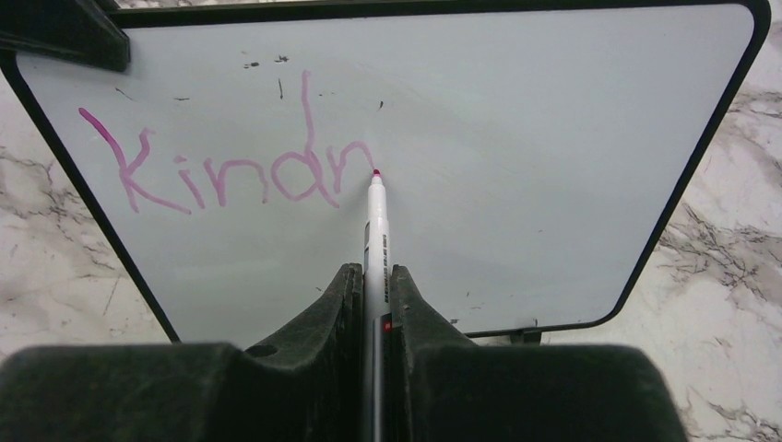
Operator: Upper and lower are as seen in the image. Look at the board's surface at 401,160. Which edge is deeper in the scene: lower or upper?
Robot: Lower.
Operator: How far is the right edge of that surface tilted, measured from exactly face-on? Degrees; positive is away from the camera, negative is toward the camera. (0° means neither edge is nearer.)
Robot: 6
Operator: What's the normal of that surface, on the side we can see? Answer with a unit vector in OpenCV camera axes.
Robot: x=0.08, y=0.61, z=-0.79
